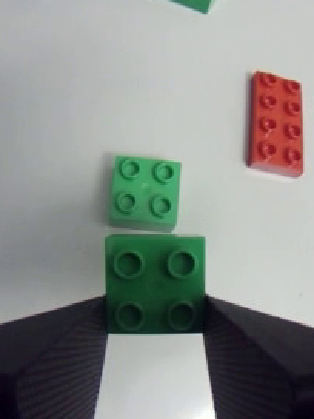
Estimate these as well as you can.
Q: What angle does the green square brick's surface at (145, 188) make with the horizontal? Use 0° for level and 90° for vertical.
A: 5°
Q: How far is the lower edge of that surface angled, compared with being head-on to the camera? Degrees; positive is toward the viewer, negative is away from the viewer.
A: 12
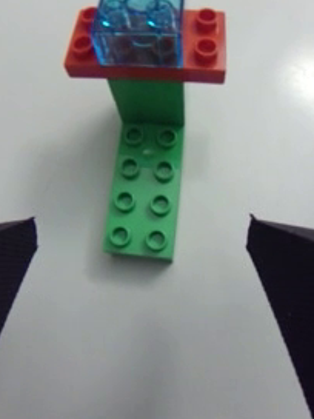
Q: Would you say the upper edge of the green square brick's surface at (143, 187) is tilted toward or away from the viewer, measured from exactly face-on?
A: Away
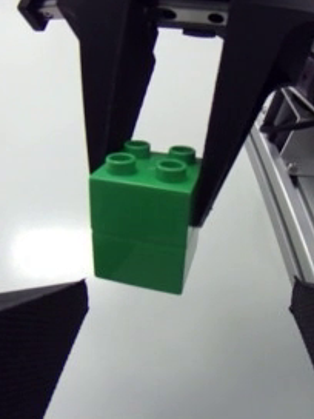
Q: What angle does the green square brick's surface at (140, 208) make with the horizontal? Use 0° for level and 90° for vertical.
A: 68°
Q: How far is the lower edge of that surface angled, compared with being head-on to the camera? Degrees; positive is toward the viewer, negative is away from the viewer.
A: -27
